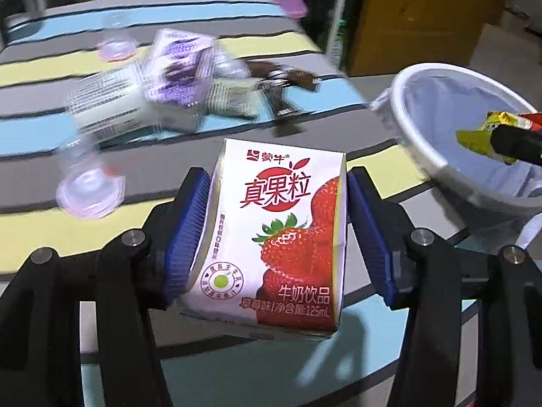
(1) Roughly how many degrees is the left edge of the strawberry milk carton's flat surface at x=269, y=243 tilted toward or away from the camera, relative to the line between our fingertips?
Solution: away by 1 degree
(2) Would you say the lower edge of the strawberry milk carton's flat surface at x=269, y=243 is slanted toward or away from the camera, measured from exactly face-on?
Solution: toward
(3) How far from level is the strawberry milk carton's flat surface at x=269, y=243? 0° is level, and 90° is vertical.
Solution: 10 degrees
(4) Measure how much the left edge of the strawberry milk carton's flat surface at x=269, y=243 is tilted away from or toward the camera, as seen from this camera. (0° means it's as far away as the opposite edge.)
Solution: away by 2 degrees
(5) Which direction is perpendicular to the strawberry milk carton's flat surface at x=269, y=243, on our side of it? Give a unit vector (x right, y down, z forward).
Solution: x=-0.03, y=-0.49, z=-0.87
